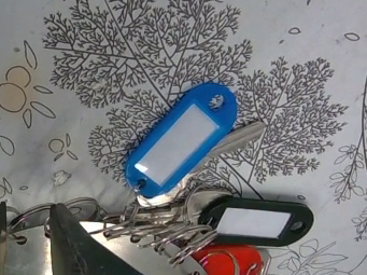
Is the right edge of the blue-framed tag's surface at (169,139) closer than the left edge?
No

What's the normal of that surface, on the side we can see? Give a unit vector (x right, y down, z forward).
x=0.40, y=0.35, z=-0.85

